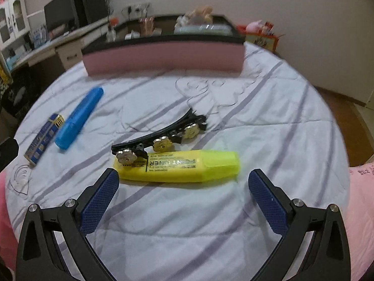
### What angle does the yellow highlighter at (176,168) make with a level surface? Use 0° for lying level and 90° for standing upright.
2 degrees

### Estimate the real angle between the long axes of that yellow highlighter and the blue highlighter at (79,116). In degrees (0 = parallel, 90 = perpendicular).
81 degrees

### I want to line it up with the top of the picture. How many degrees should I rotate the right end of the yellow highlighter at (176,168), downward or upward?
turn it 4 degrees downward

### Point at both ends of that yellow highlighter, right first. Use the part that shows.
(239,161) and (113,169)

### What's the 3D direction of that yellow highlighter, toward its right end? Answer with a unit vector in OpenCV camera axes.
x=1.00, y=-0.08, z=-0.03

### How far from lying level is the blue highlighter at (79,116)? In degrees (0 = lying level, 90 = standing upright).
1 degree

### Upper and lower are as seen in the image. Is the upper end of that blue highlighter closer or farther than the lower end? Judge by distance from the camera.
farther

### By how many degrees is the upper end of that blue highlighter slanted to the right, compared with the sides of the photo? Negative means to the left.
34

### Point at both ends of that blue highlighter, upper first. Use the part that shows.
(101,87) and (59,148)

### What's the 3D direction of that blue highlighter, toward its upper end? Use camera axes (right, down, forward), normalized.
x=0.11, y=-0.79, z=0.60

